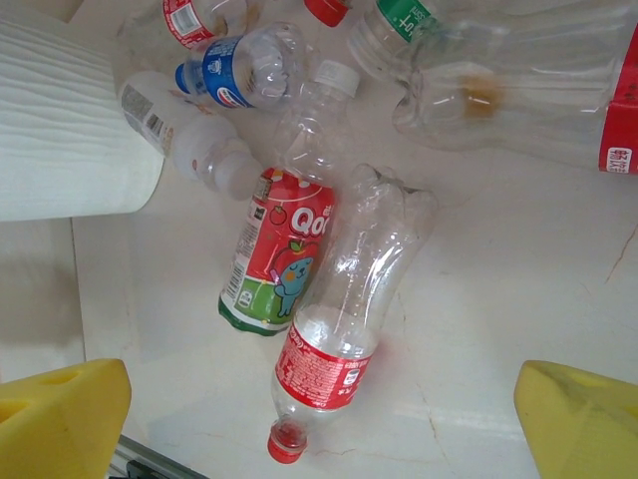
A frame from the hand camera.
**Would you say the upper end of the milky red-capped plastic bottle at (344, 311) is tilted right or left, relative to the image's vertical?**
Right

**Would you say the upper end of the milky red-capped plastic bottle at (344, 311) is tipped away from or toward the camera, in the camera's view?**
Toward the camera

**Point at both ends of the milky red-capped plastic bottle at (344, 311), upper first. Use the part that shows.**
(401, 174) and (280, 462)

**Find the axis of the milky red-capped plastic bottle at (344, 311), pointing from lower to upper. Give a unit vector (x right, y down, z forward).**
[0.34, -0.90, -0.27]

